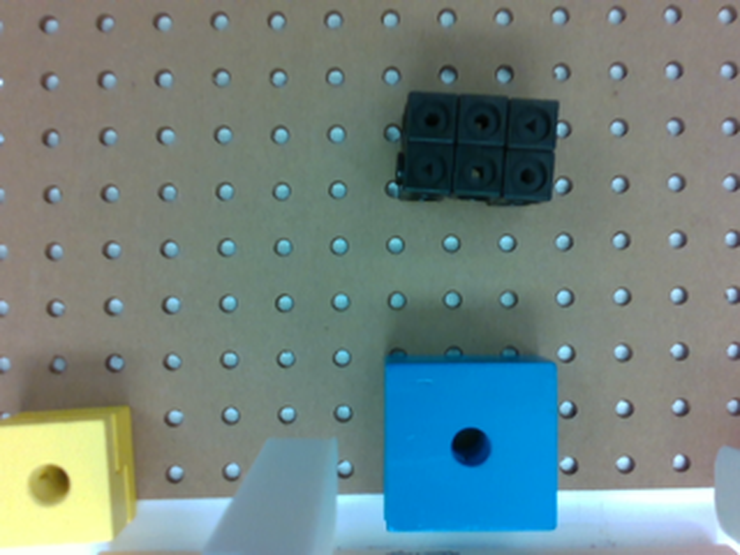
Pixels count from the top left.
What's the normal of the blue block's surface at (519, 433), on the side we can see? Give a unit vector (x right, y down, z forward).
[0.00, 0.02, -1.00]
